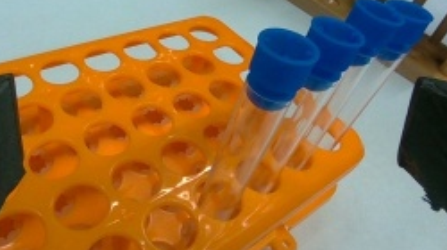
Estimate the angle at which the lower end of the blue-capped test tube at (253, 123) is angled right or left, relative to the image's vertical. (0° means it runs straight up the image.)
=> left by 26 degrees
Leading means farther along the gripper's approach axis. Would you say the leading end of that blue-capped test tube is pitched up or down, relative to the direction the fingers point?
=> down
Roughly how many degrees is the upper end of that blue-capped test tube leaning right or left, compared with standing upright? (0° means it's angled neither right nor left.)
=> 0 degrees
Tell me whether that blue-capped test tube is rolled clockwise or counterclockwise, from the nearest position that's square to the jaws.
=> clockwise
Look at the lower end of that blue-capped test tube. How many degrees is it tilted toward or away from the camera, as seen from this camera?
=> away by 47 degrees
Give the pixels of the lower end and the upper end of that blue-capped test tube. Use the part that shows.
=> (208, 214) and (297, 33)
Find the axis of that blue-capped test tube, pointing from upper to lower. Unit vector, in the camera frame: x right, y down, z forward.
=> x=-0.27, y=0.65, z=0.71
